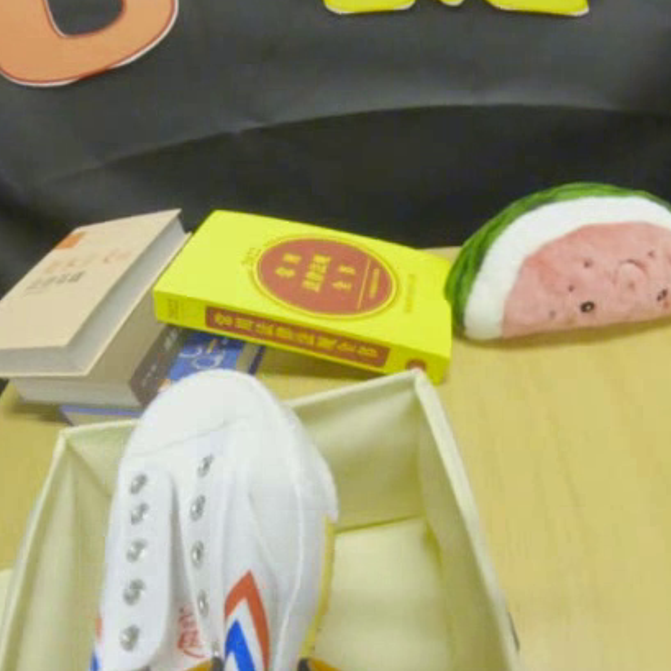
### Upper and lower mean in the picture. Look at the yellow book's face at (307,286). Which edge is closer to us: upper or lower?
Lower.

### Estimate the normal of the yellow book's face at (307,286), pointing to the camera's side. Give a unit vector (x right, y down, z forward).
[0.19, -0.70, -0.69]

